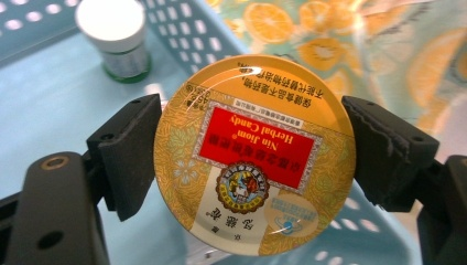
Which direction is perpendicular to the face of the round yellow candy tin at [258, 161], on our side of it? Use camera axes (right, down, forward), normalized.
x=-0.01, y=0.00, z=-1.00
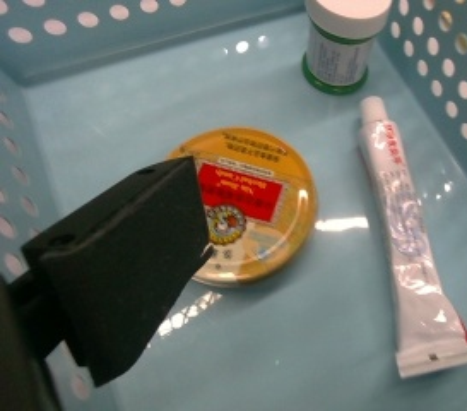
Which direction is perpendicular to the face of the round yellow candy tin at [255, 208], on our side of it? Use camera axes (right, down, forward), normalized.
x=-0.15, y=-0.34, z=-0.93
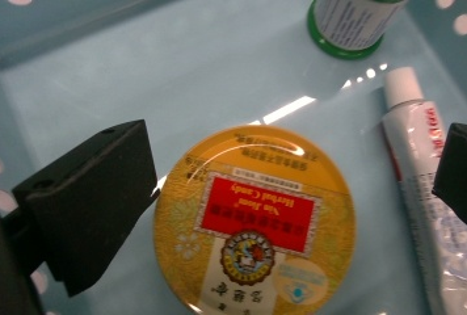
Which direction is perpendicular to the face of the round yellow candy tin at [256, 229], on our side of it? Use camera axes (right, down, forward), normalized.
x=-0.05, y=-0.17, z=-0.98
